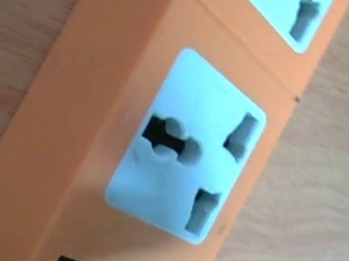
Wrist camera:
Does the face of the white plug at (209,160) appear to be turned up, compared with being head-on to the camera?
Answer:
No
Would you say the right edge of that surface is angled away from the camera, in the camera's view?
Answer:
Yes
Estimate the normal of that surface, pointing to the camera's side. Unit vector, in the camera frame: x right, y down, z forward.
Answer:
(0.65, 0.26, -0.71)
